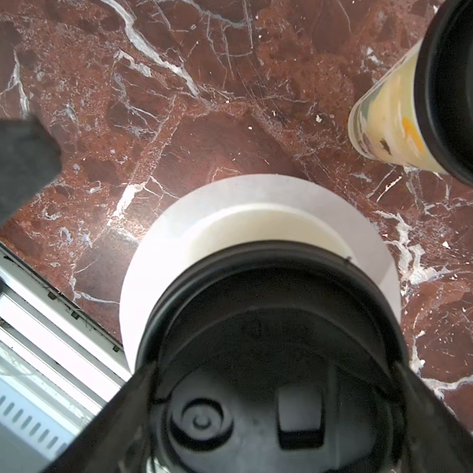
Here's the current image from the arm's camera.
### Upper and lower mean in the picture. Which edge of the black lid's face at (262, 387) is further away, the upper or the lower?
the lower edge

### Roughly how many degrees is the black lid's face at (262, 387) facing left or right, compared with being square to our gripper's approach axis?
right by 2°

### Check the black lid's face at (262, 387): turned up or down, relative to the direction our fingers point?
up

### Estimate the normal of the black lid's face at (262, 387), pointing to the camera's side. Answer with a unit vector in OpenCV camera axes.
[-0.08, 0.30, -0.95]

